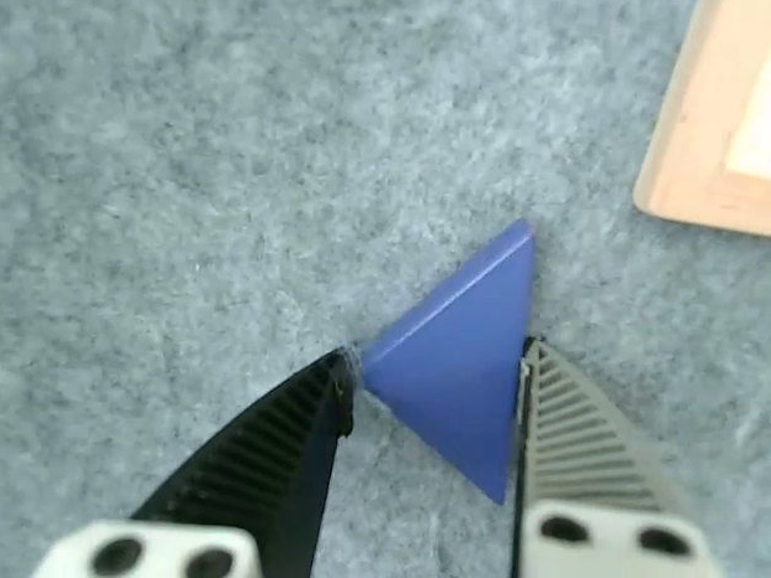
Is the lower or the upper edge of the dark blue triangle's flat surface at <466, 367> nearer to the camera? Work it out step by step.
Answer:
Normal (right, down, forward): x=-0.04, y=0.42, z=-0.91
Result: upper
